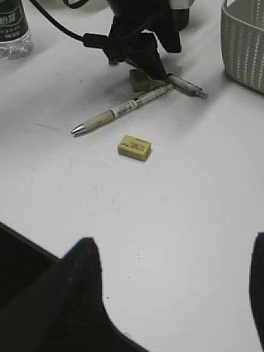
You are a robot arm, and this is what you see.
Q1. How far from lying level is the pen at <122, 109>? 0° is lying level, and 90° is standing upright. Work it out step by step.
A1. Ends: left <71, 134>; right <171, 85>
Axis, right to left (right, down, forward): x=-0.82, y=0.48, z=-0.33
Up: x=-0.06, y=-0.63, z=-0.77
Result: 0°

